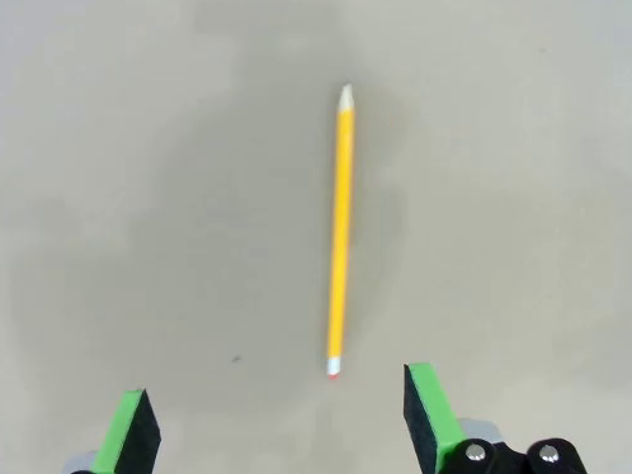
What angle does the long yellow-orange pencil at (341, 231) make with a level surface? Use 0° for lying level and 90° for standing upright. 0 deg
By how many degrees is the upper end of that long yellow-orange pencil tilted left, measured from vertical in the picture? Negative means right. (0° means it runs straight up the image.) -3
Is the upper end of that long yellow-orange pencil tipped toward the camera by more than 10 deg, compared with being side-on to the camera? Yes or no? Yes
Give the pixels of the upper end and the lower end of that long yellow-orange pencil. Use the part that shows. (345, 84) and (332, 378)
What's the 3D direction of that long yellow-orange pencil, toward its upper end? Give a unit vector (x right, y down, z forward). [0.03, -0.95, -0.31]
